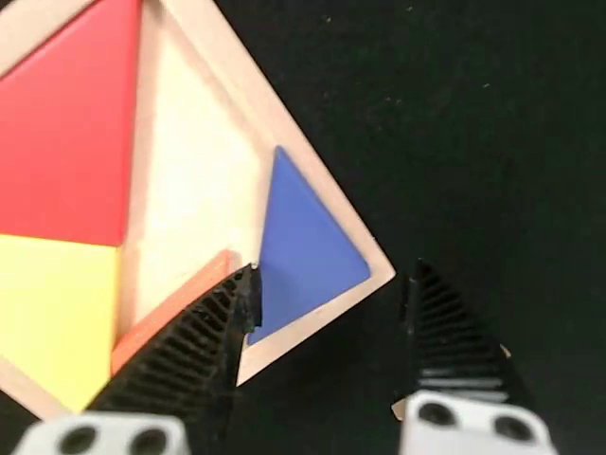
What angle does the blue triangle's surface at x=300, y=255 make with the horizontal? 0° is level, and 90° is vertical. 1 degree
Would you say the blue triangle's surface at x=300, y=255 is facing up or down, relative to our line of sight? Down
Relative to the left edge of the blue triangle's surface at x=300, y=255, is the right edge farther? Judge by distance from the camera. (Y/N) Y
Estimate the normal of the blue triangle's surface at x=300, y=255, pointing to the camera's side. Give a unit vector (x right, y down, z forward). [0.18, 0.35, -0.92]
